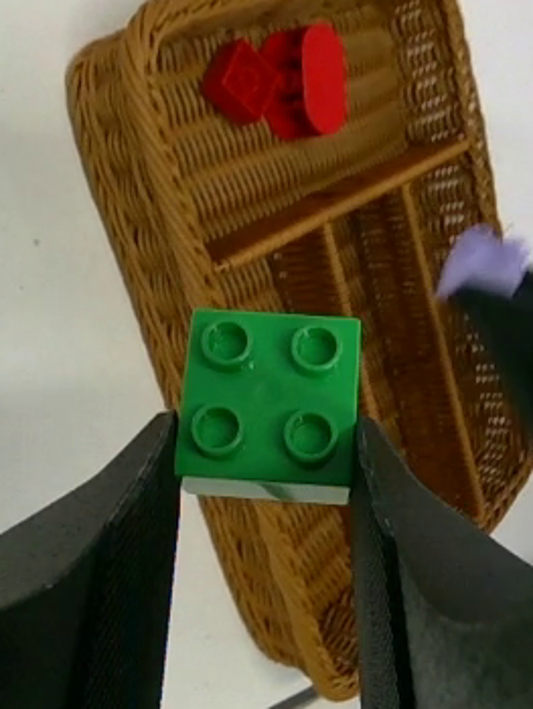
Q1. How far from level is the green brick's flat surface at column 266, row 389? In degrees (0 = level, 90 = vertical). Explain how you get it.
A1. Normal (right, down, forward): x=-0.04, y=-0.37, z=-0.93
Up: x=0.72, y=0.04, z=-0.69
Result: 54 deg.

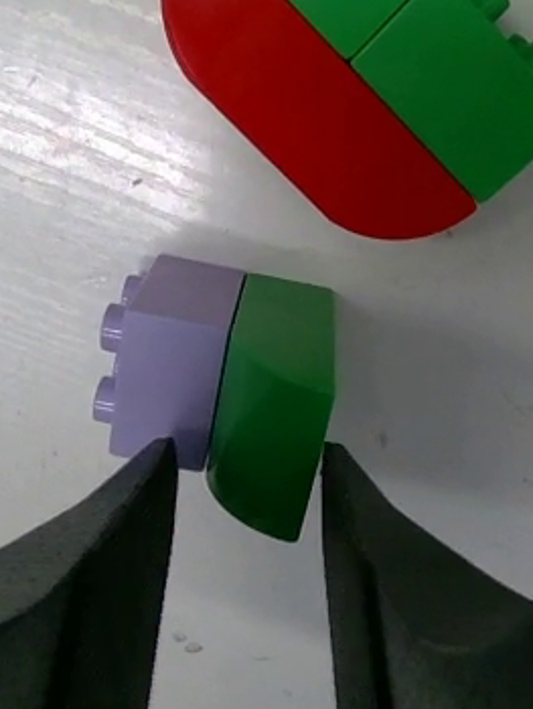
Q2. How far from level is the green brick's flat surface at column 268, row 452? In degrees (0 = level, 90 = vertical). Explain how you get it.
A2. Normal (right, down, forward): x=-0.17, y=0.35, z=-0.92
Up: x=-0.09, y=0.42, z=-0.90
Result: 6 deg.

